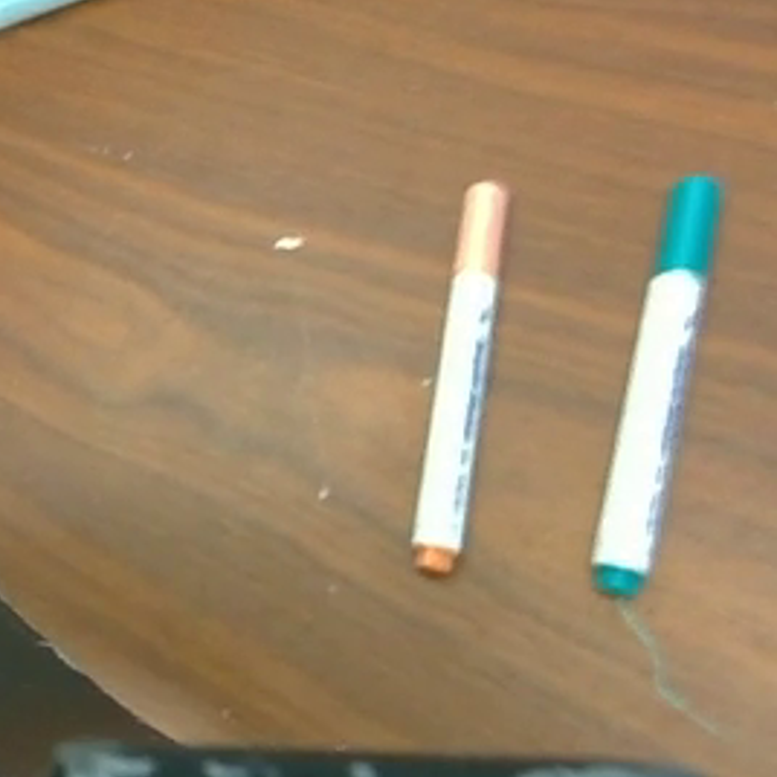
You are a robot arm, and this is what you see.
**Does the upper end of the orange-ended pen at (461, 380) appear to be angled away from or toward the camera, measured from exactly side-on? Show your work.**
Ends: upper (491, 181); lower (430, 574)
Axis, lower to upper (right, down, forward): x=0.15, y=-0.95, z=0.26
Result: away

